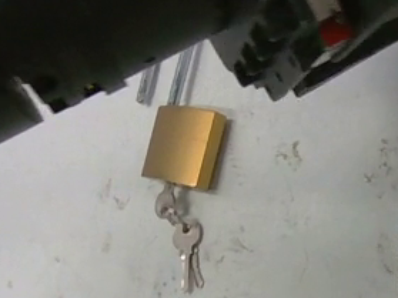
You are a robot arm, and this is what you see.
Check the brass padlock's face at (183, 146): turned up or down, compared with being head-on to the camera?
up
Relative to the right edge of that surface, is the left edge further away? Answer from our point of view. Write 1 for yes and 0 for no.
1
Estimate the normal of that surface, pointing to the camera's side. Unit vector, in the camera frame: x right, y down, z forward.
(-0.76, -0.28, -0.59)
